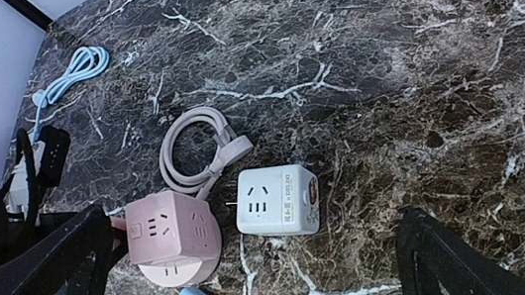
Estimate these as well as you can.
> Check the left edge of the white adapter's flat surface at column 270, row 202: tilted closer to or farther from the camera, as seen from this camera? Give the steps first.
Normal (right, down, forward): x=-0.44, y=-0.30, z=-0.85
Result: Farther
